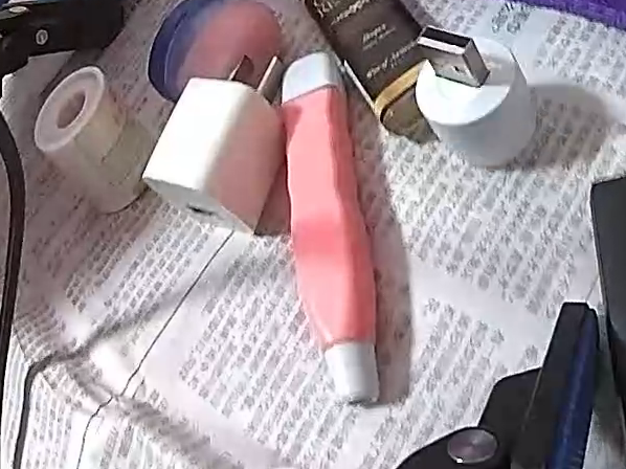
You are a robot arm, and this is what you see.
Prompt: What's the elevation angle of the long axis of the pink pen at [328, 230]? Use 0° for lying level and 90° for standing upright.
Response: 1 degree

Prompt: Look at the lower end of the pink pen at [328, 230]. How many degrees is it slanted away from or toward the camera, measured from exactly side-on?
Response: toward by 29 degrees

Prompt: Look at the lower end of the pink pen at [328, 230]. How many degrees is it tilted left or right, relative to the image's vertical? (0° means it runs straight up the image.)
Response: right by 8 degrees

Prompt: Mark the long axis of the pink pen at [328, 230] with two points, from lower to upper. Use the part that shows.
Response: [360, 404] and [313, 54]

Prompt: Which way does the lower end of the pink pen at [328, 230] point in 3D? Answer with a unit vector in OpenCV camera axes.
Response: (0.11, 0.89, -0.45)

